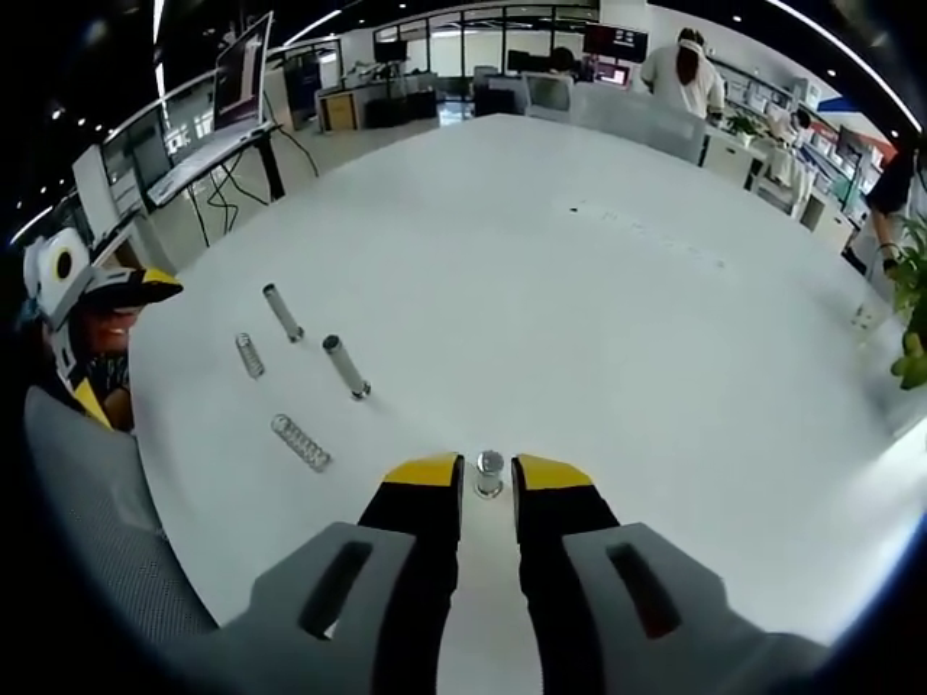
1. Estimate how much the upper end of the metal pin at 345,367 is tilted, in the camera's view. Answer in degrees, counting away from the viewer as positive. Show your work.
Ends: upper 327,337; lower 365,397
Axis, lower to upper (right, down, forward): x=-0.04, y=-0.58, z=-0.81
Result: -52
